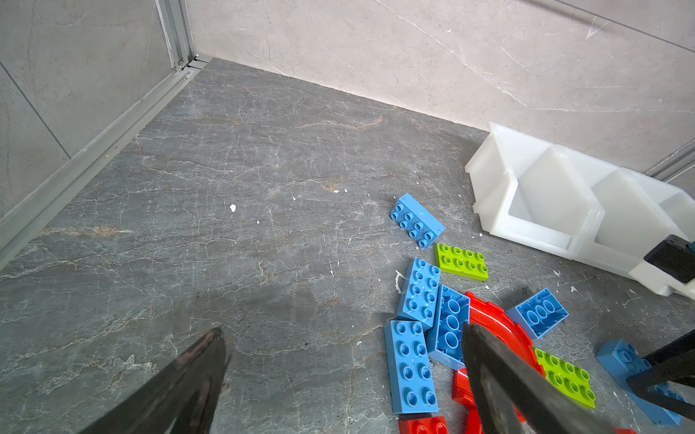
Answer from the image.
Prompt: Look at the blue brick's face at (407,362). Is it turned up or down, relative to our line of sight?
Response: up

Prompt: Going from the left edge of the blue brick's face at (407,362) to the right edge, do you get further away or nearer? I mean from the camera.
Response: further away

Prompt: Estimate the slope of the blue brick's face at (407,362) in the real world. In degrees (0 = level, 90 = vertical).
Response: 3 degrees

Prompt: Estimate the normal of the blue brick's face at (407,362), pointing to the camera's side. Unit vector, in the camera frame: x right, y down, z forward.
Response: [0.21, -0.63, -0.74]

